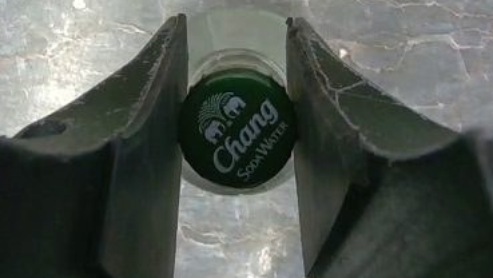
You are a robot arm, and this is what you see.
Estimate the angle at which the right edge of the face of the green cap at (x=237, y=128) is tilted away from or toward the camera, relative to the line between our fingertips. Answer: 1 degree away
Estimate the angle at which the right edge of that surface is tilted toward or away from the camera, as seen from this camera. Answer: 0 degrees
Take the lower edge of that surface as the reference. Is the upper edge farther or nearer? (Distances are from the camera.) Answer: nearer
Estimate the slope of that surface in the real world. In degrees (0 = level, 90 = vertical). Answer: 3 degrees
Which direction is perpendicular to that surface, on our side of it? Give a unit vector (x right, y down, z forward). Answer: x=0.02, y=0.17, z=-0.99
